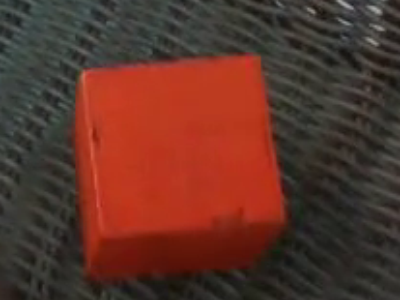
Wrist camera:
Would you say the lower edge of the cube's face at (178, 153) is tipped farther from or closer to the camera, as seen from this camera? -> Closer.
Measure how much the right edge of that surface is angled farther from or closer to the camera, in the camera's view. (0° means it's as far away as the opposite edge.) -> 8° farther.
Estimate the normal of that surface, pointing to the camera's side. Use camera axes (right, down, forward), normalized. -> x=0.14, y=-0.34, z=-0.93
